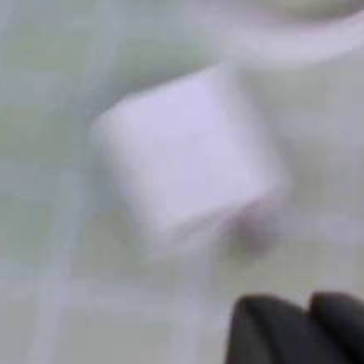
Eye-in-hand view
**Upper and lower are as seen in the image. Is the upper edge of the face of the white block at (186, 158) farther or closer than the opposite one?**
farther

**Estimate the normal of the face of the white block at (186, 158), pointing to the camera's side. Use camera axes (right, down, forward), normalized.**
x=0.11, y=-0.41, z=-0.90

